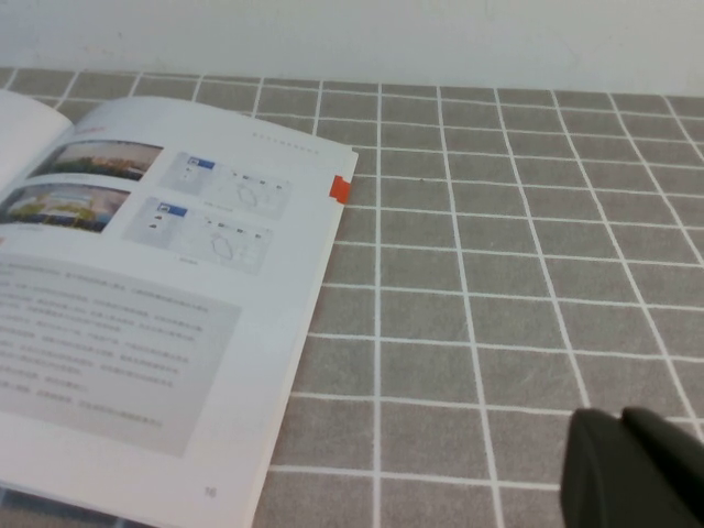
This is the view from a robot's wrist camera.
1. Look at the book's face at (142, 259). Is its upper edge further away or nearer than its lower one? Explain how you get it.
Normal (right, down, forward): x=0.28, y=-0.71, z=-0.65
Result: Further away.
